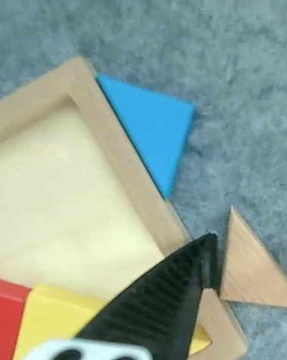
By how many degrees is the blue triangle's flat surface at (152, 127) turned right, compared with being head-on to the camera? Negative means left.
-12
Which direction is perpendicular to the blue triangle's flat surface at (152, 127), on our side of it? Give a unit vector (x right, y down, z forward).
[-0.23, 0.08, -0.97]
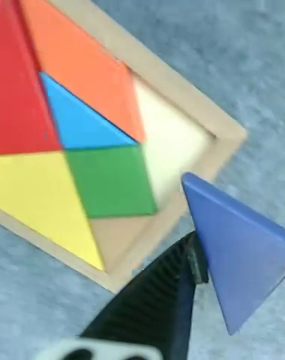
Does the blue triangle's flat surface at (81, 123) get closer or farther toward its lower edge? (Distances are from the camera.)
farther
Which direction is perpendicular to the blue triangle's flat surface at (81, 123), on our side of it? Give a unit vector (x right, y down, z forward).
[-0.28, 0.41, -0.87]
